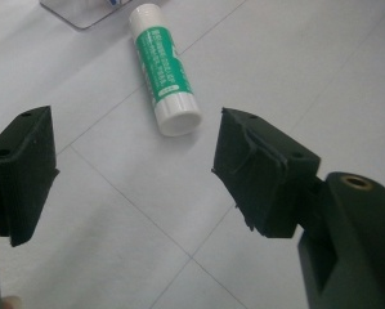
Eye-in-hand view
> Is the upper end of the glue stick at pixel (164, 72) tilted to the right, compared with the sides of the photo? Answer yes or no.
No
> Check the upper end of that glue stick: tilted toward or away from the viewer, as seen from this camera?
Away
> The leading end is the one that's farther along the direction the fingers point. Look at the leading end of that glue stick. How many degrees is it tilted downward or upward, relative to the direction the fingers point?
45° up
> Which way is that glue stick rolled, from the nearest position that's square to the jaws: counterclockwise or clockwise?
CCW
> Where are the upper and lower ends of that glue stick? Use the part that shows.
(140, 6) and (185, 133)
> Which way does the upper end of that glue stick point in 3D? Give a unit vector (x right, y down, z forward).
x=-0.30, y=-0.87, z=0.39
